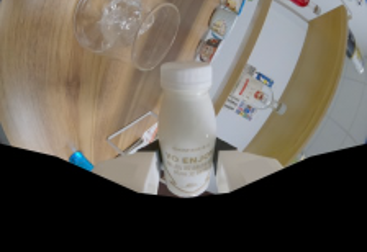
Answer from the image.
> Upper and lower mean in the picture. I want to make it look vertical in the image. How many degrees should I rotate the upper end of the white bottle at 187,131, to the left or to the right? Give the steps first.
Ends: upper 186,62; lower 187,197
Result: 0°.
